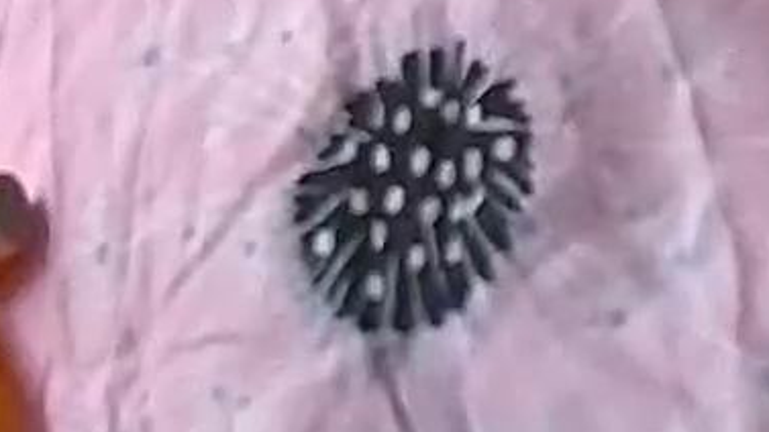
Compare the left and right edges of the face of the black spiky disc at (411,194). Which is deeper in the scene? left
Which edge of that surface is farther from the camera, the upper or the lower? upper
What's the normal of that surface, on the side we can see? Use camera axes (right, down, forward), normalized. x=-0.57, y=-0.31, z=-0.76
